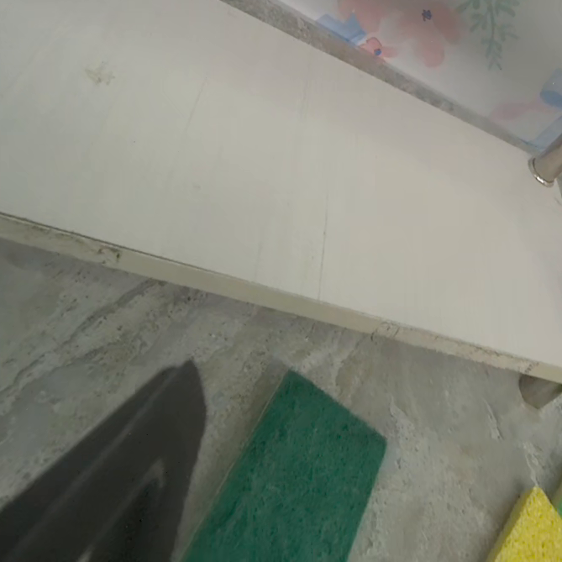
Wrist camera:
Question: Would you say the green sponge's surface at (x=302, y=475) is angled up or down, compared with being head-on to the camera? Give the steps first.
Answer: Normal (right, down, forward): [0.38, -0.47, -0.80]
Result: up

